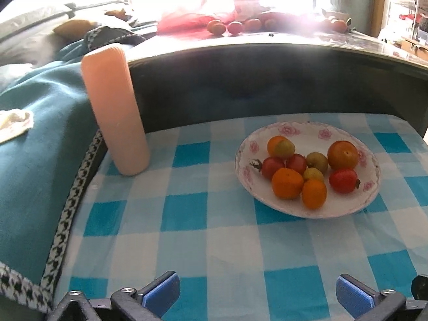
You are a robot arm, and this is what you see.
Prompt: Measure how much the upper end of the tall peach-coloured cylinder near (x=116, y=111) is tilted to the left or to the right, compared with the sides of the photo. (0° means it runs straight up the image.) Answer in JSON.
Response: {"direction": "left", "degrees": 17}

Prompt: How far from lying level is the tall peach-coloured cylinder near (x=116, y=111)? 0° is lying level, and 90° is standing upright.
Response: 87°.

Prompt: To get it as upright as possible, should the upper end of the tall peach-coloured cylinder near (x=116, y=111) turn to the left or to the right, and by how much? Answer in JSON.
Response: {"turn": "left", "degrees": 3}

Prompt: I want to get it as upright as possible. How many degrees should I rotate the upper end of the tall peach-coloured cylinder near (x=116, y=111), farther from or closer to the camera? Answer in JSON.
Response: {"turn": "none", "degrees": 0}

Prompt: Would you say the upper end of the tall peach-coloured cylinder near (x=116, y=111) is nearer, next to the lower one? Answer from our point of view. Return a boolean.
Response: True

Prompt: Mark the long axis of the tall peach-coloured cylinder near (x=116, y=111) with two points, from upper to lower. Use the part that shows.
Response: (x=99, y=48) and (x=138, y=173)

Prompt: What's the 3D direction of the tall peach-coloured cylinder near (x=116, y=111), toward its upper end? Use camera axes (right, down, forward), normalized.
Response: [-0.11, -0.78, -0.61]

